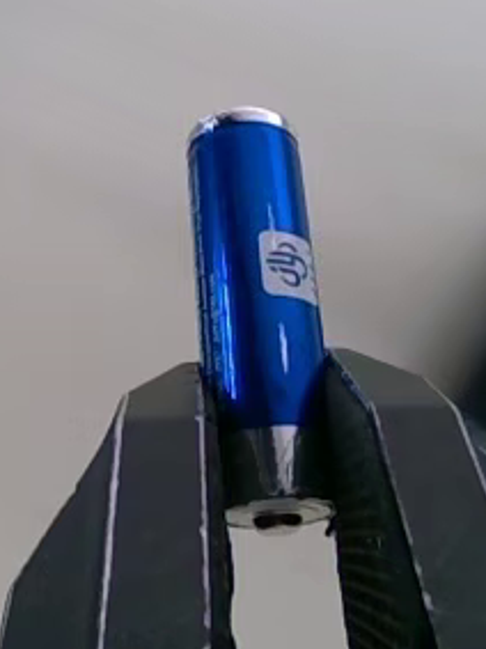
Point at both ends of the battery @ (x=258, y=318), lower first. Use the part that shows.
(x=276, y=528) and (x=240, y=108)

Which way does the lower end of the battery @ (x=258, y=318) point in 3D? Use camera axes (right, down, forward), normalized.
x=0.07, y=0.88, z=-0.48

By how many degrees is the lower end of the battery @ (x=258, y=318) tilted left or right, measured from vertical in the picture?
Right by 5 degrees.

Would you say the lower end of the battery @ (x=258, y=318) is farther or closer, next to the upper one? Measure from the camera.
Closer.

